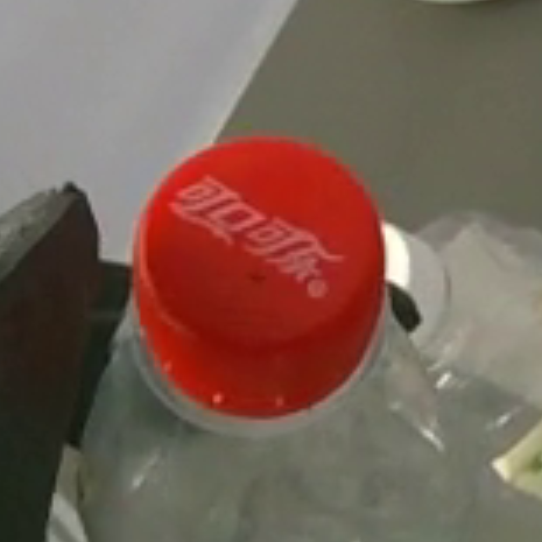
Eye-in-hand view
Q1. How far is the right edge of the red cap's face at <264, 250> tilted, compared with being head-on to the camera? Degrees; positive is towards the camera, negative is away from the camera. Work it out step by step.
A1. Normal (right, down, forward): (-0.05, -0.50, -0.87)
Result: 3

